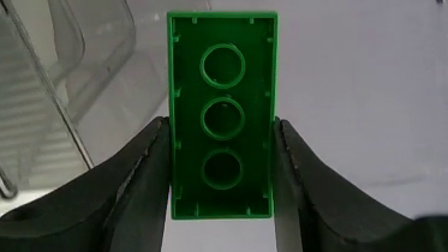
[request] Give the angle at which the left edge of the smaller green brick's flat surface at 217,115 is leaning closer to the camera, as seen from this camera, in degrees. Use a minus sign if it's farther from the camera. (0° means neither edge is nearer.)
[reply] 4
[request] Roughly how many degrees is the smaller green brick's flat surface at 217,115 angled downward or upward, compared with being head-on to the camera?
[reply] 14 deg down
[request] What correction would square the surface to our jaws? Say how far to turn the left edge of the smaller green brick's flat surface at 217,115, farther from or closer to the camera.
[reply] Turn it 6 deg farther from the camera
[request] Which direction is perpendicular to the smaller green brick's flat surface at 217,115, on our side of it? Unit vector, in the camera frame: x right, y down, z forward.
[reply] [0.07, 0.26, -0.96]
